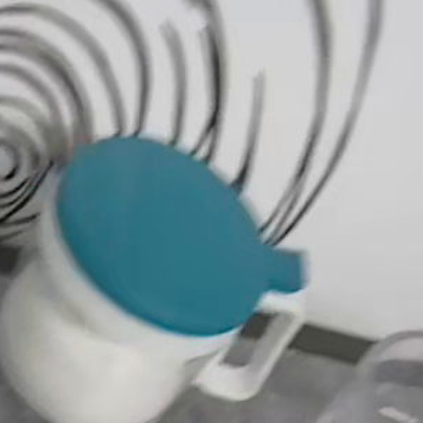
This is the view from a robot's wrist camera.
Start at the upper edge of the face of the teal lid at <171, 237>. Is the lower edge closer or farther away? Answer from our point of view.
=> closer
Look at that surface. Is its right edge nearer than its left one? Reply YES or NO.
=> NO
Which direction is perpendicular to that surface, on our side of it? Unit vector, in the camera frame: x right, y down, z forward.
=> x=0.48, y=-0.61, z=-0.63
